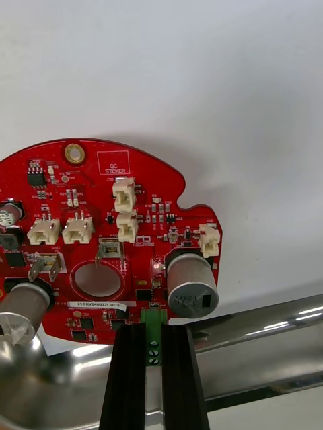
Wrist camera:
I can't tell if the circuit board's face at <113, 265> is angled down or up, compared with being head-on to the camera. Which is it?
Down
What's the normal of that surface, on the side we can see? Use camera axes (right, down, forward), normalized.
x=0.06, y=0.41, z=-0.91
